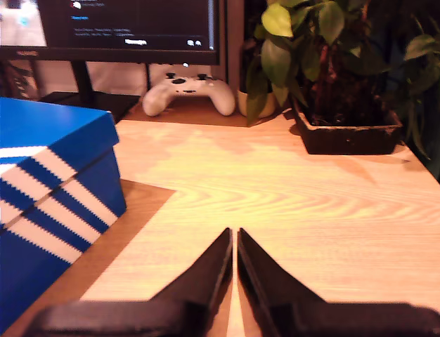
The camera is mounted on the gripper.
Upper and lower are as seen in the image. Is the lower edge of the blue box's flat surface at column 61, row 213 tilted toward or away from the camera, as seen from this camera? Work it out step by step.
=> Normal (right, down, forward): [0.93, 0.22, -0.29]
Result: Away
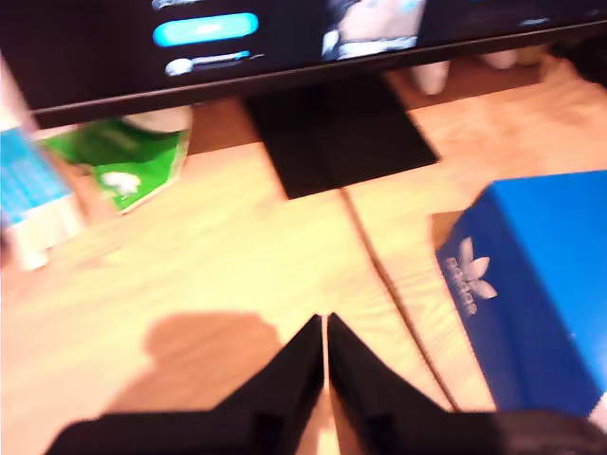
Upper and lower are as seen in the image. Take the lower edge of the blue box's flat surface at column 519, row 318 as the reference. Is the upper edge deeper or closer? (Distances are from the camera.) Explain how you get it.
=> Normal (right, down, forward): [-0.98, 0.09, -0.18]
Result: Closer
